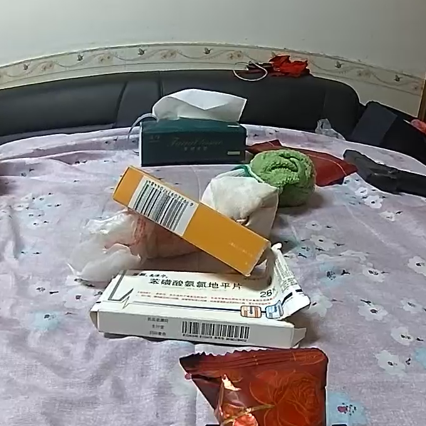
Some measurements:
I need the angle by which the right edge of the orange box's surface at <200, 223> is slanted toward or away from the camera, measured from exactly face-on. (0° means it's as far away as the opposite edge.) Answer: Toward by 18°
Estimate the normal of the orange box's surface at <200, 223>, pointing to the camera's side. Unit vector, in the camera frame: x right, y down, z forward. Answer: (-0.28, -0.04, -0.96)
